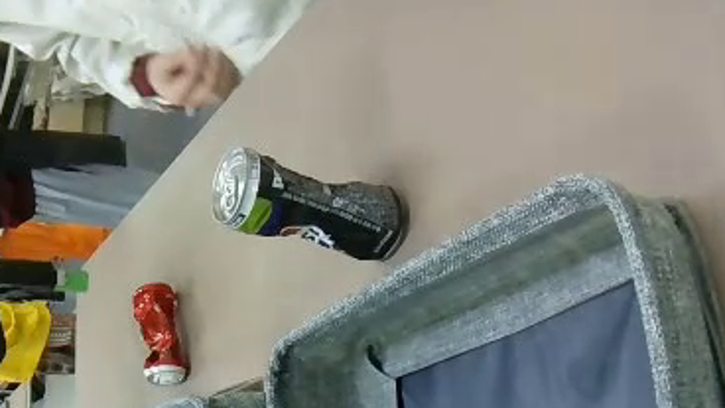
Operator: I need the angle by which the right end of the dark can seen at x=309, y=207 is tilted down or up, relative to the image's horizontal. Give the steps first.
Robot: Ends: right x=405, y=231; left x=212, y=186
Result: 13 degrees down.
